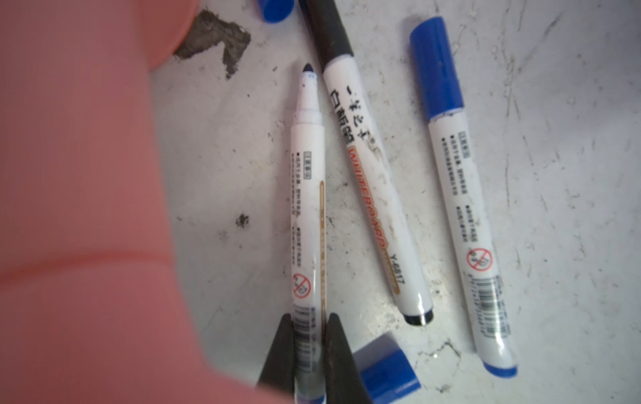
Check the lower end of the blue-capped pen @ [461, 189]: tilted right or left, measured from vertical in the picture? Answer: Right.
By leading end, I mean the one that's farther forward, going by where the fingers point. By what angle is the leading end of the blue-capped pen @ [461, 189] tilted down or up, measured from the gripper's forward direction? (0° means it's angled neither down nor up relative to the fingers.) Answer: Up by 65 deg.
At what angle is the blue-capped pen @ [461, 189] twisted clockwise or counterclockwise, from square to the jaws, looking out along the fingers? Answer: Counterclockwise by 15 deg.
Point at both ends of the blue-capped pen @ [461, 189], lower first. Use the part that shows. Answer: [501, 378] and [425, 20]
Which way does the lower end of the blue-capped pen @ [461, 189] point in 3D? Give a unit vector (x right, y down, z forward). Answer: x=0.24, y=0.97, z=0.05
